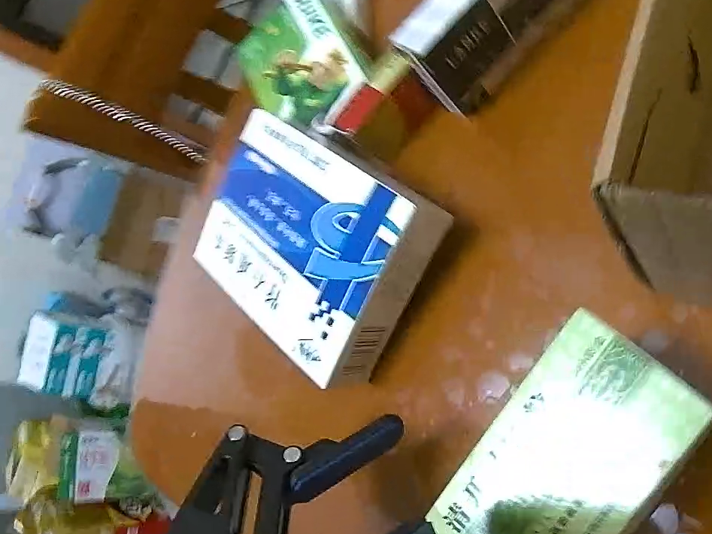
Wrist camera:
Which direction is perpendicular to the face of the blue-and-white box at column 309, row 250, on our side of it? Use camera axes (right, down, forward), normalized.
(-0.64, -0.16, -0.75)
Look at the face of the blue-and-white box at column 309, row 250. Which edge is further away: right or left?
The left edge.
